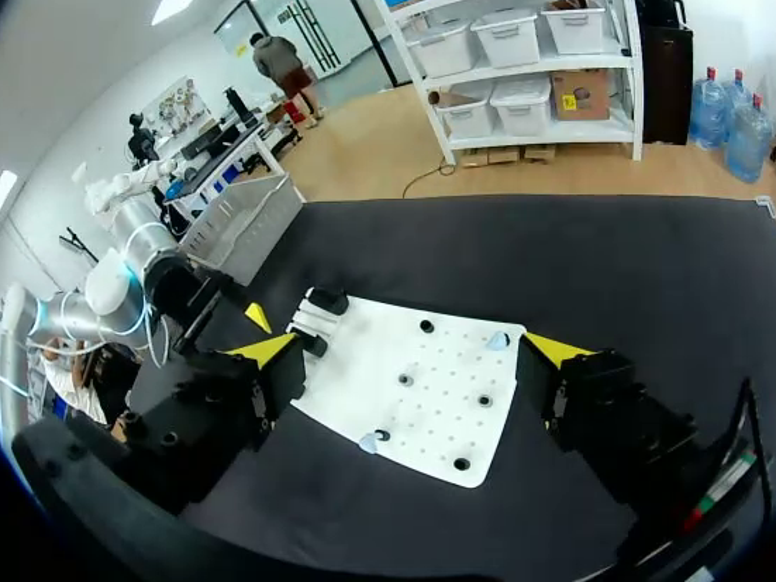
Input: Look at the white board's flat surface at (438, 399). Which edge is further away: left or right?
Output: the left edge
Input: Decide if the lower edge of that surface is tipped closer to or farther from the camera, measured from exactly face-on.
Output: closer to the camera
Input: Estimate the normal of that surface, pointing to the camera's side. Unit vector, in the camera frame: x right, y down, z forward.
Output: [-0.44, -0.51, -0.74]
